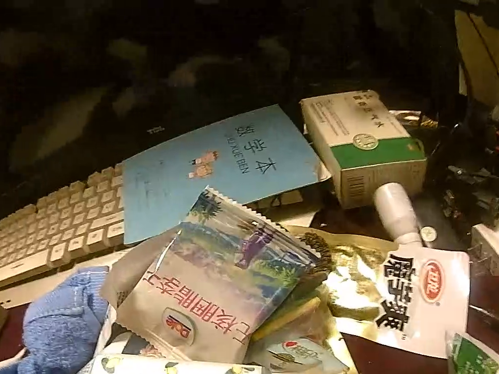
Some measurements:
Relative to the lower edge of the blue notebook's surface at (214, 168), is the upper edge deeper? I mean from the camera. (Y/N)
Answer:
Y
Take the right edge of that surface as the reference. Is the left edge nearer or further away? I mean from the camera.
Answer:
Further away.
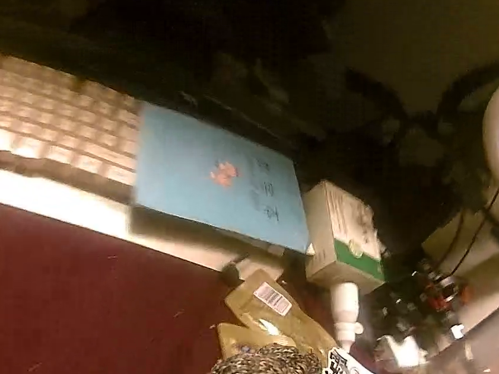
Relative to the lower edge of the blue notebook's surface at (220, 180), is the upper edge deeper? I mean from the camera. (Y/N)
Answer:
Y
